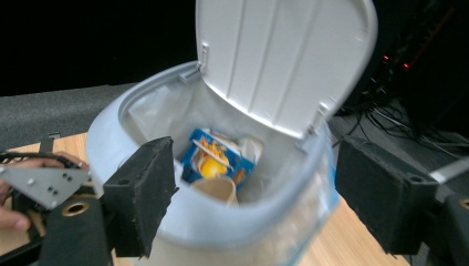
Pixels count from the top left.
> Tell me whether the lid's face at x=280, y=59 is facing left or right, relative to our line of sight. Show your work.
Normal (right, down, forward): (-0.61, 0.48, -0.63)
Result: Left
